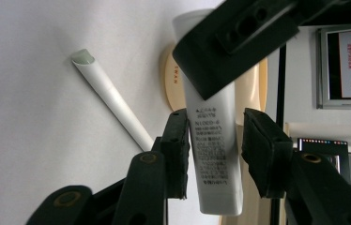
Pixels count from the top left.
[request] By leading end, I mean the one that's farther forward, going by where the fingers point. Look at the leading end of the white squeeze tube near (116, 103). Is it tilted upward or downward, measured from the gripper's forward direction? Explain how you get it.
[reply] Ends: lower (150, 149); upper (78, 51)
Axis, upper to lower (right, down, forward): [0.34, 0.69, 0.64]
Fingers: [0.10, -0.31, 0.95]
Result: downward
